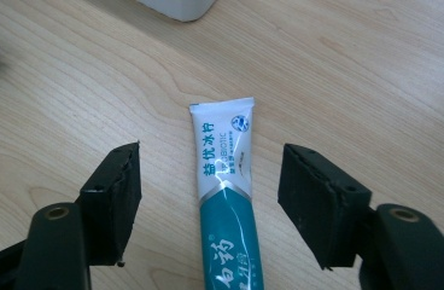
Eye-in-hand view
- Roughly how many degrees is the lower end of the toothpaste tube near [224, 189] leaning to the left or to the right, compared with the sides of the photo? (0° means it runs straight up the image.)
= 5 deg right
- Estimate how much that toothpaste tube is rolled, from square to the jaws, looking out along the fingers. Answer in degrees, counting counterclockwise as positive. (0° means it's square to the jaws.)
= 3
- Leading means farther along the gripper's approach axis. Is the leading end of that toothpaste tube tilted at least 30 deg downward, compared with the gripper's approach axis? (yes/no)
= no
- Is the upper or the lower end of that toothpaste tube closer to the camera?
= lower
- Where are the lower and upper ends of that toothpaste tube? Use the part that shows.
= [233, 289] and [216, 100]
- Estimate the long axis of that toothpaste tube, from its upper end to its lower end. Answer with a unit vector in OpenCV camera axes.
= (0.08, 0.93, -0.37)
